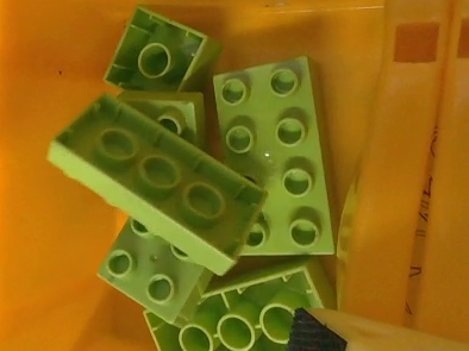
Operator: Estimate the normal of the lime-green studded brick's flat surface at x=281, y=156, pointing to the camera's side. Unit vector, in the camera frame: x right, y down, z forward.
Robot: x=-0.25, y=0.03, z=-0.97
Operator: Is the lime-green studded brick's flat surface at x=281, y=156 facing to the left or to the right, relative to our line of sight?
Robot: left
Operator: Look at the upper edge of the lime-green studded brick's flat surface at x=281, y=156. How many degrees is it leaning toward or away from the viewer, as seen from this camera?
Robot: 0°
